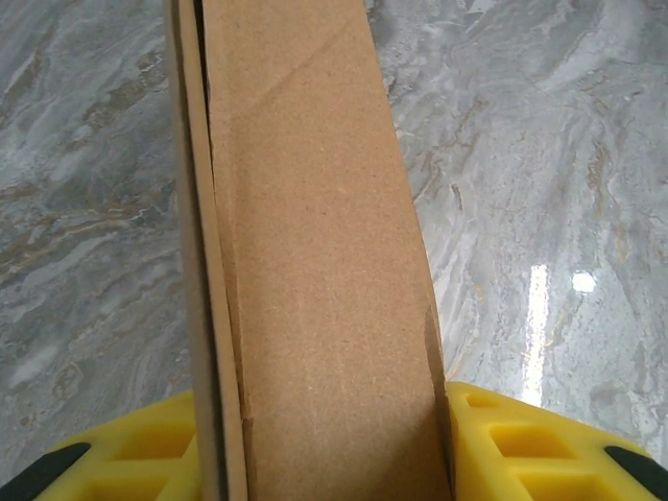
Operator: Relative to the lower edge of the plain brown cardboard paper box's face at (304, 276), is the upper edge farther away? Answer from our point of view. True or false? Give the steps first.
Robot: Normal (right, down, forward): (0.27, -0.27, -0.92)
Result: true
